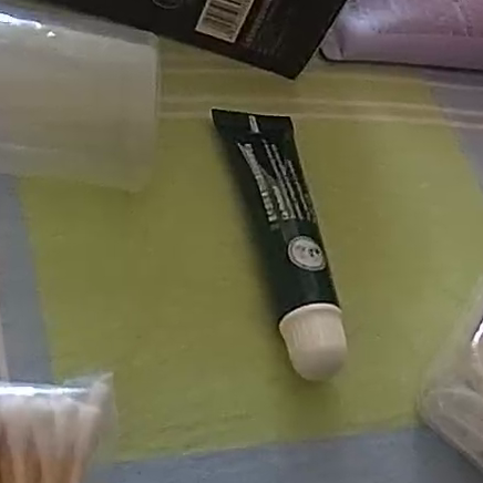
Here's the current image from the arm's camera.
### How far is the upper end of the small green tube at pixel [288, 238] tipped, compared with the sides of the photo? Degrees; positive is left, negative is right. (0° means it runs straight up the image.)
16

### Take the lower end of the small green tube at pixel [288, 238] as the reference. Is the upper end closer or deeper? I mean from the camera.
Deeper.

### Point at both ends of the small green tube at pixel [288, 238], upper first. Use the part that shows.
[246, 100] and [324, 379]

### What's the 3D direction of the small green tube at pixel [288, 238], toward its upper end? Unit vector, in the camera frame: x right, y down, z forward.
x=-0.19, y=-0.80, z=0.58

